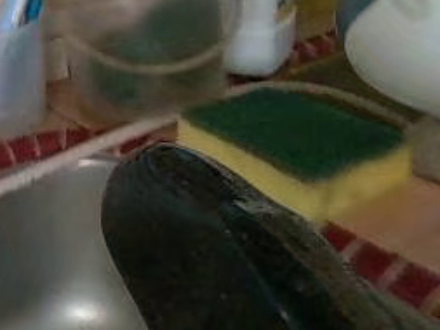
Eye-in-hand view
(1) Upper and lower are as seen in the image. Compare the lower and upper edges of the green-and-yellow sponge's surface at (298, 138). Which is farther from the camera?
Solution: Upper.
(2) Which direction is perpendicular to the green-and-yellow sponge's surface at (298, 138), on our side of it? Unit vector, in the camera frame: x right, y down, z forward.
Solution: [0.07, -0.84, -0.54]
